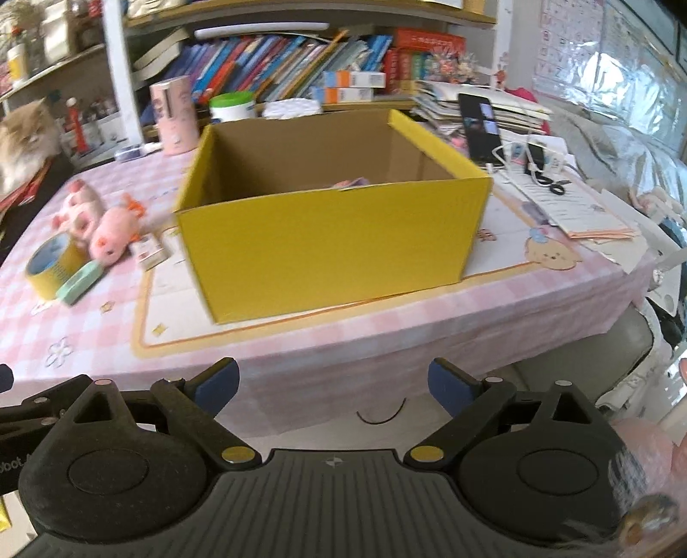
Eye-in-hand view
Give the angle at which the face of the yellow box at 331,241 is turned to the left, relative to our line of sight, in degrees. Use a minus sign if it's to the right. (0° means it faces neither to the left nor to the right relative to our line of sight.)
-16

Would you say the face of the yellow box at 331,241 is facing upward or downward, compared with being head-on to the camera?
Down.

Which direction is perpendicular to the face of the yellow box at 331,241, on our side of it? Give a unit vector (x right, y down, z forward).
(0.25, 0.68, -0.69)

